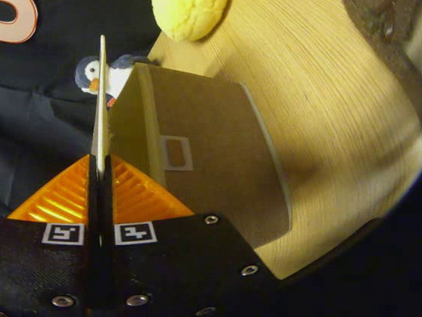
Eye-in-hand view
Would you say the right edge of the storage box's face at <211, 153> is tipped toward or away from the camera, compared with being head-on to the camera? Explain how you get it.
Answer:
Normal (right, down, forward): [0.58, -0.41, -0.70]
Result: Away.
